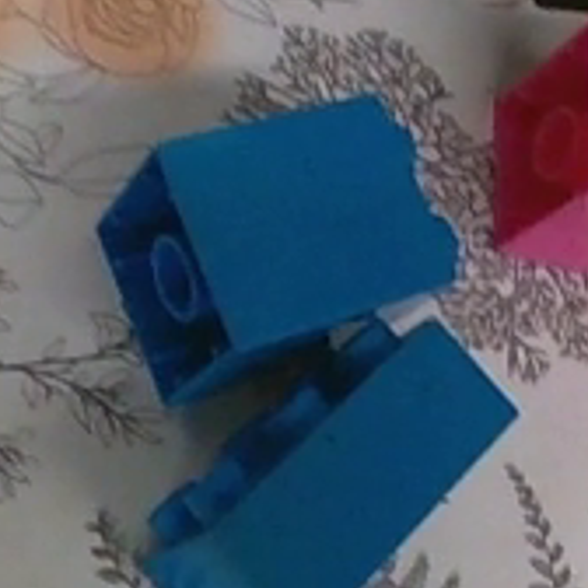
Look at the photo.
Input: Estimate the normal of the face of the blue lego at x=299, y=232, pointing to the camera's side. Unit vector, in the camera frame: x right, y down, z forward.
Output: (0.39, -0.33, -0.86)
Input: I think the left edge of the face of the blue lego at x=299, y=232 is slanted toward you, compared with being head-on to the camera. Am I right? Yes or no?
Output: yes
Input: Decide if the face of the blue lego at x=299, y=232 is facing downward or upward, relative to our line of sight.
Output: up
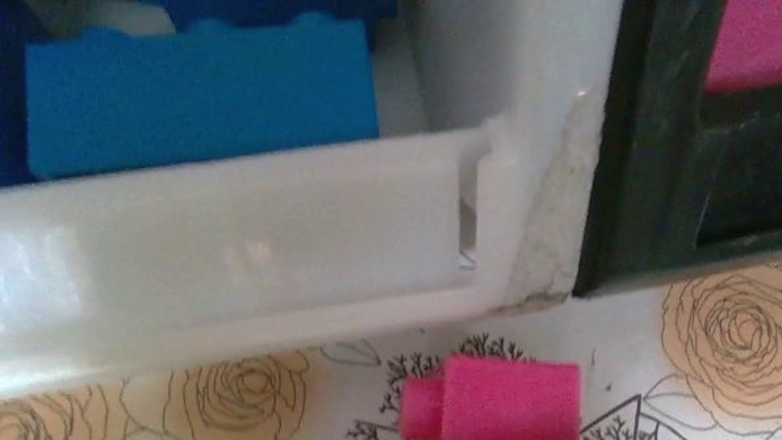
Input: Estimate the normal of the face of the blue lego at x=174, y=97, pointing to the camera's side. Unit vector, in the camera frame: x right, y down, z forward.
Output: (-0.03, -0.32, -0.95)
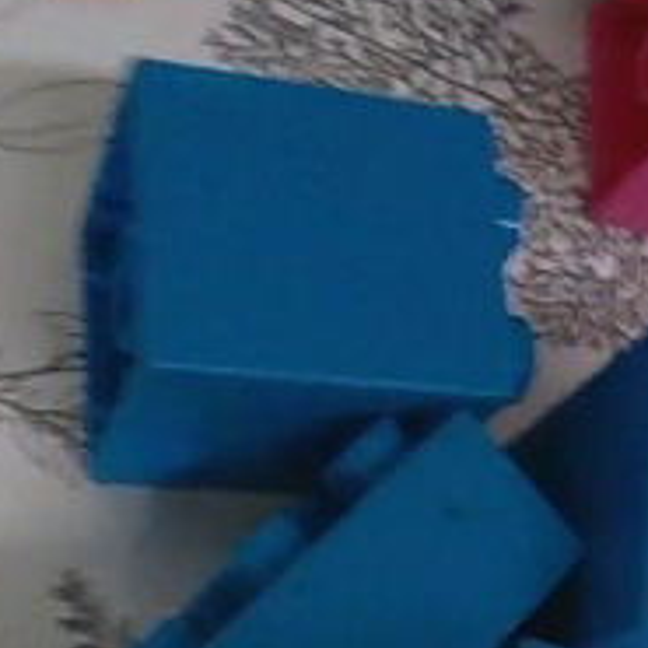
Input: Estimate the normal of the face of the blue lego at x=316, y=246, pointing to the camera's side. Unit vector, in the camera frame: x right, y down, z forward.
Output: (0.31, -0.45, -0.84)
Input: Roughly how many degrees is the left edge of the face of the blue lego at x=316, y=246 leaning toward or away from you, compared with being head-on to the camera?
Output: 20° toward
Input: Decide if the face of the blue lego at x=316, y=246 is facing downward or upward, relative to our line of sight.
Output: up
